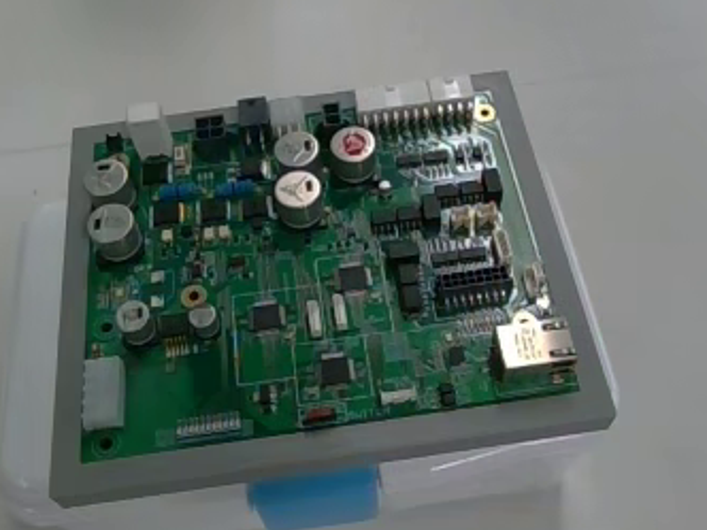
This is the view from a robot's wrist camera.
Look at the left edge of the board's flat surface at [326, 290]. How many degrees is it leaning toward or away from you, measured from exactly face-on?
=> Away from me by 5 degrees.
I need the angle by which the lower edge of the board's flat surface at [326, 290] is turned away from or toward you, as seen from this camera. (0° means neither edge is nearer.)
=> Toward me by 27 degrees.
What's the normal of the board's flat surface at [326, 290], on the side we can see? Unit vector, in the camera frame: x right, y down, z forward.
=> [-0.05, -0.49, -0.87]
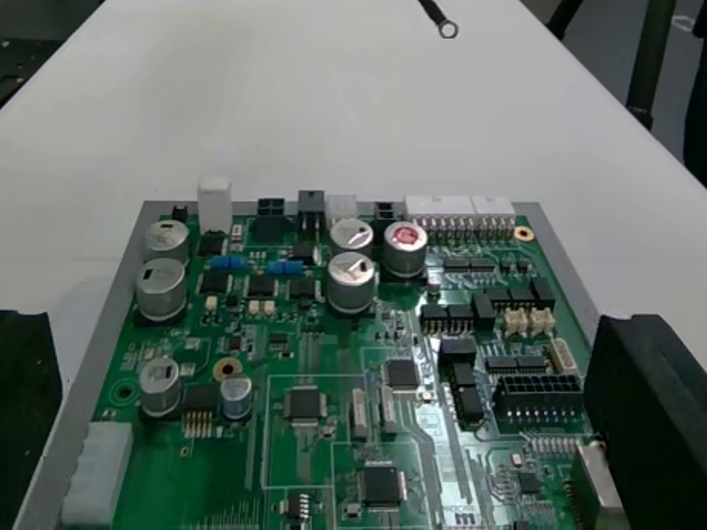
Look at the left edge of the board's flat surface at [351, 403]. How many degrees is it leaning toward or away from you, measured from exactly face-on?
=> Toward me by 4 degrees.
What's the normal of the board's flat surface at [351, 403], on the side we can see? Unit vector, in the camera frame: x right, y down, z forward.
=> [0.05, -0.71, -0.70]
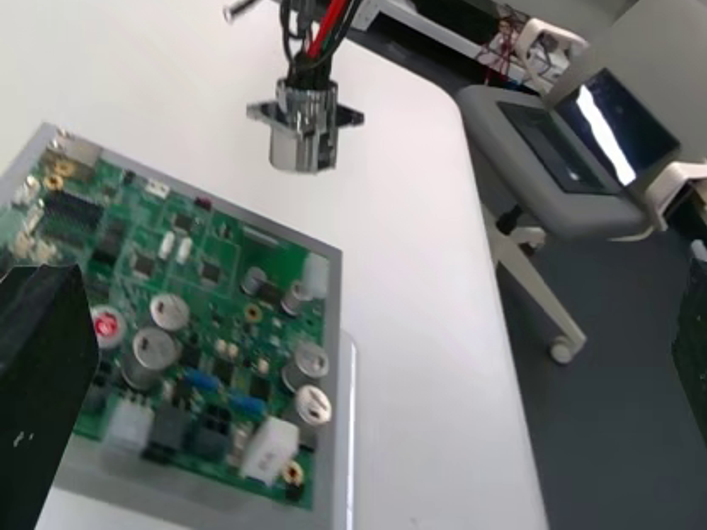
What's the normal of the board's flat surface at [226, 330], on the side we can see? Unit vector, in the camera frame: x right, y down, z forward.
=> [0.49, -0.62, -0.62]
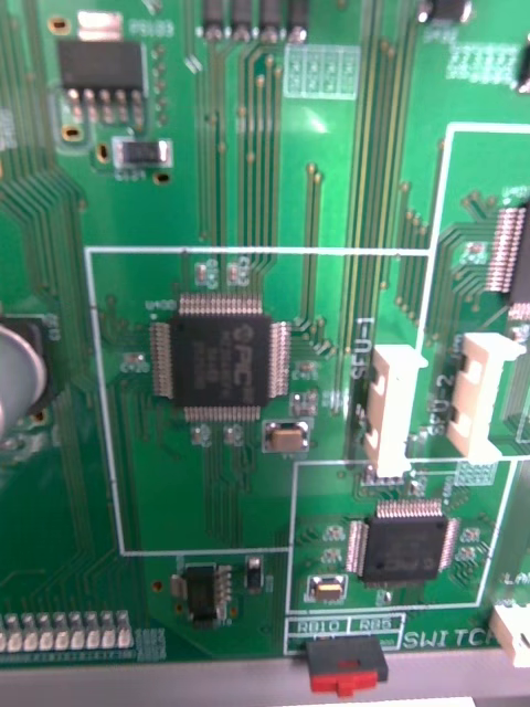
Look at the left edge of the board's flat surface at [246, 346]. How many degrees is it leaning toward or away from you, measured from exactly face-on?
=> Toward me by 2 degrees.
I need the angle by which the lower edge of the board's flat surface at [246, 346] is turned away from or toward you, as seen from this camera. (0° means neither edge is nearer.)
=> Away from me by 20 degrees.
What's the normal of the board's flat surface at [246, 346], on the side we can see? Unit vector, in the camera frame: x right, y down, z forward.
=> [0.07, 0.36, -0.93]
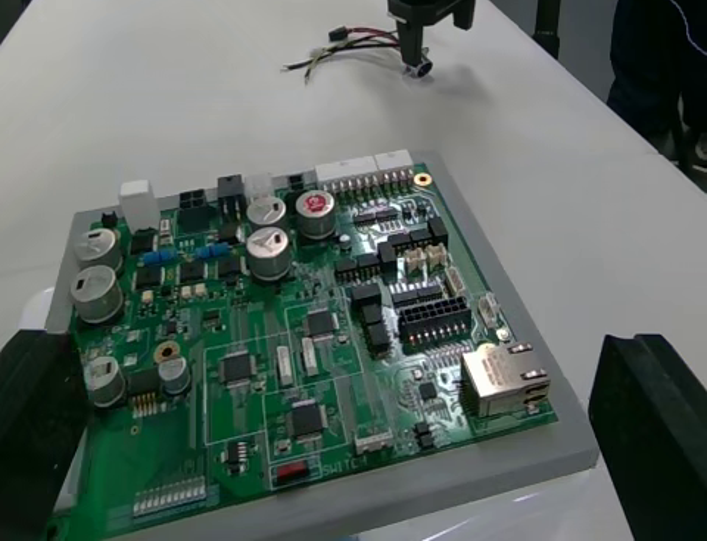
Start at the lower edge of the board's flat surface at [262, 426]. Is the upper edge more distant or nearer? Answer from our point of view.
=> More distant.
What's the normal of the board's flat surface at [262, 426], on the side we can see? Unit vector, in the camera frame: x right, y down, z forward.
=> [-0.05, -0.64, -0.77]
